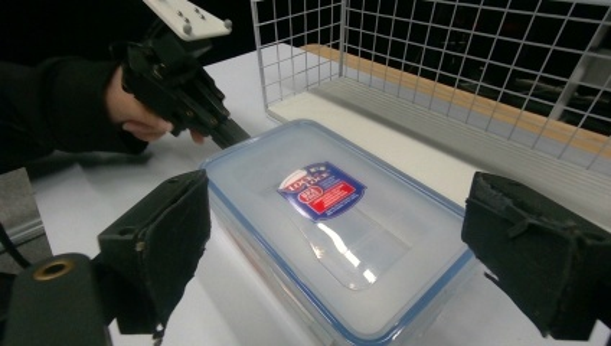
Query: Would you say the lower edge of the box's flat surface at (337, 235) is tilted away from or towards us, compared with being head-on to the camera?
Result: Towards us.
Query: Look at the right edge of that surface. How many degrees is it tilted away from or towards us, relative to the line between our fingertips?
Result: Towards us by 1 degree.
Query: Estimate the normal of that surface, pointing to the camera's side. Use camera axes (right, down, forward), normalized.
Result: x=-0.01, y=-0.75, z=-0.67
